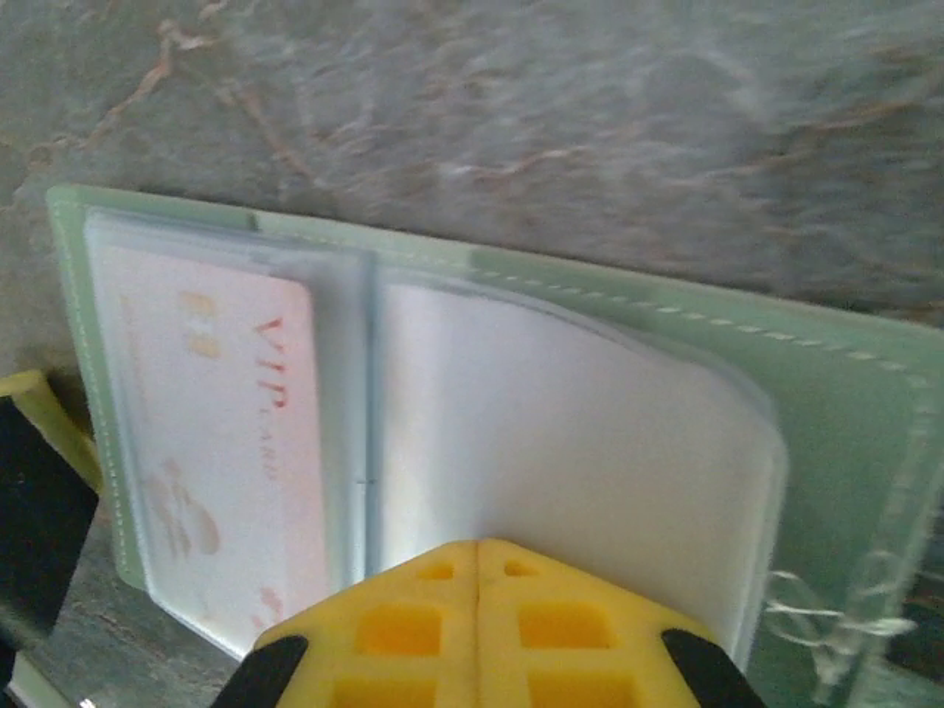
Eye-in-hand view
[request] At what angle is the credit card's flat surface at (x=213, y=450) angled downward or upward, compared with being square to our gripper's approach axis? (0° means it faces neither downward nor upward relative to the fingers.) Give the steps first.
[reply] Normal (right, down, forward): [-0.49, 0.25, -0.84]
Fingers: [0.01, -0.44, 0.90]
Result: up by 10°
